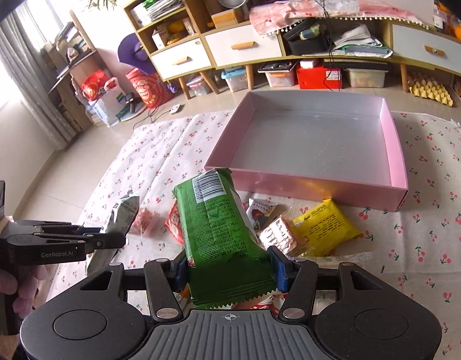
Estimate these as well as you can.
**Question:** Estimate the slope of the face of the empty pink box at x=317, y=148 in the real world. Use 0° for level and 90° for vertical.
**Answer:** 1 degree

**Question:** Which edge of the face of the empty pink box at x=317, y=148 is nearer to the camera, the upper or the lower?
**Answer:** lower

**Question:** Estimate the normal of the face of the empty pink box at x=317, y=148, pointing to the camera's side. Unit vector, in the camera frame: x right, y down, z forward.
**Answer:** [-0.30, -0.60, -0.74]

